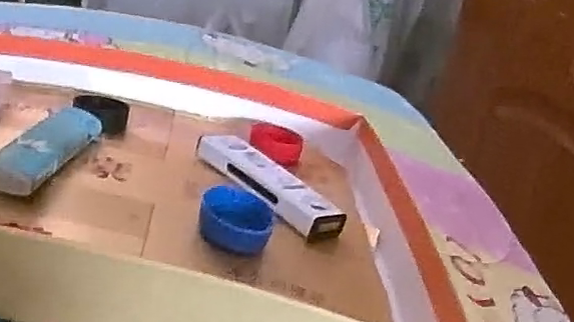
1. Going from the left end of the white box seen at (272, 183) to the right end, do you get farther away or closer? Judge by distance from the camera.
Closer.
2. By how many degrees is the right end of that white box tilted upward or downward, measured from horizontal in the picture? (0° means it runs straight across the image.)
Downward by 37°.
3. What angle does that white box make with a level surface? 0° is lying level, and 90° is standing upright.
2°.
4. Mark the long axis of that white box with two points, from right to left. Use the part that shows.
(337, 235) and (203, 135)
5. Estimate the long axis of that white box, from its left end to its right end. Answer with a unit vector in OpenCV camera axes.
[0.70, 0.47, -0.54]
